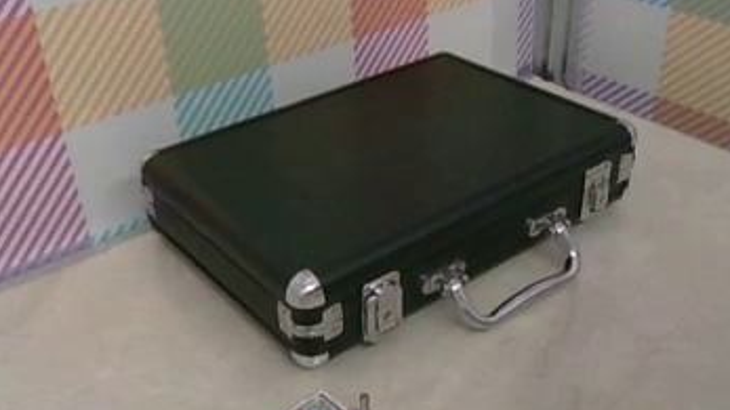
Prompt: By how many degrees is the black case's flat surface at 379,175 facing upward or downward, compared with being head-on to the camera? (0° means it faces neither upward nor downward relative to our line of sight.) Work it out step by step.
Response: Normal (right, down, forward): [-0.02, -0.85, -0.53]
Result: upward by 60°

